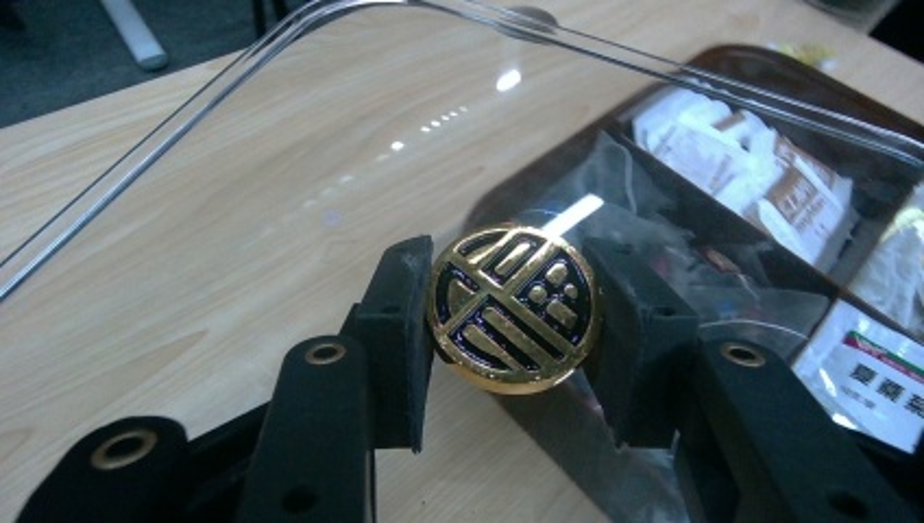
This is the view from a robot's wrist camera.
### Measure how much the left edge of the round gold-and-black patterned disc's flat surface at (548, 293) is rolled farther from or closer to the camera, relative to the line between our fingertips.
farther by 1 degree

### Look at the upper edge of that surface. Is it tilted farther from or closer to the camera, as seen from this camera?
farther

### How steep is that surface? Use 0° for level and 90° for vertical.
13 degrees

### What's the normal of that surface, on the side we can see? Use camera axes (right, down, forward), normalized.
x=-0.02, y=-0.37, z=-0.93

